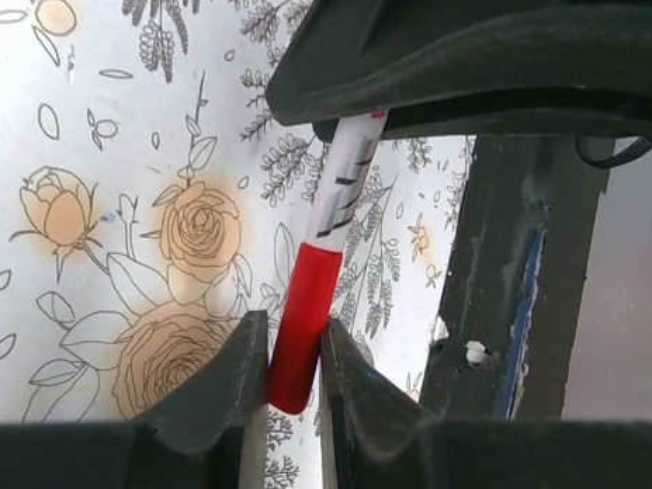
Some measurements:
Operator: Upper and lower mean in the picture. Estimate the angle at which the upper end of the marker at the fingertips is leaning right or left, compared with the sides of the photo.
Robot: 15° right.
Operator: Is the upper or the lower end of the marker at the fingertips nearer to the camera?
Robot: The upper end.
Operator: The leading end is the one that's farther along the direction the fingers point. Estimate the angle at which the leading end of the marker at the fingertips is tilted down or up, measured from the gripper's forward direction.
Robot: 48° up.
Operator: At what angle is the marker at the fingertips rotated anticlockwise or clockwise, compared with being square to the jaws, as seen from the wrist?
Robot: 19° clockwise.
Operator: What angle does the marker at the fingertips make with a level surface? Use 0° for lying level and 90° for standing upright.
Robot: 14°.
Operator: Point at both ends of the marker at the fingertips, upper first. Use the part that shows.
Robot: (361,105) and (279,411)
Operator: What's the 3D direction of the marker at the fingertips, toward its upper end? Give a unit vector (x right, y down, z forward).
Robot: (0.26, -0.96, -0.11)
